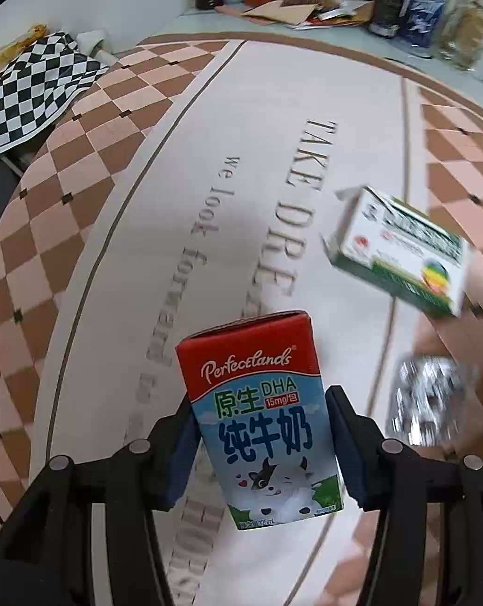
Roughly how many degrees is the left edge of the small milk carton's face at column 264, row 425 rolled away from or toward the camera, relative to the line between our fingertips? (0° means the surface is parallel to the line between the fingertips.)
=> 0°
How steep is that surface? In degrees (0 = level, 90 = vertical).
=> 12°
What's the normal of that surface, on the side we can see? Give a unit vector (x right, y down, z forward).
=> x=-0.07, y=-0.05, z=-1.00
